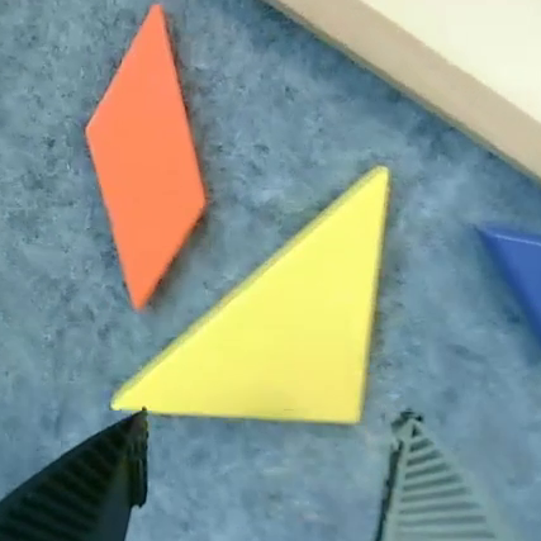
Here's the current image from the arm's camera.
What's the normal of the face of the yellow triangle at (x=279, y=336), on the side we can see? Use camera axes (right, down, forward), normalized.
[0.02, 0.35, -0.94]
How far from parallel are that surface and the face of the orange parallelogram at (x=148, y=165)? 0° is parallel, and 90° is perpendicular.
4 degrees
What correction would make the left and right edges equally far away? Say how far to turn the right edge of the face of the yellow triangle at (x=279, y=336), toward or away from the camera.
turn it toward the camera by 2 degrees
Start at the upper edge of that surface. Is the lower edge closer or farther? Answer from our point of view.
farther
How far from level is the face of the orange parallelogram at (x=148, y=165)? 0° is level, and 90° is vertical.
3 degrees
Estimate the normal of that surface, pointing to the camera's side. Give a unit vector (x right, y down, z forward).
[0.05, 0.30, -0.95]
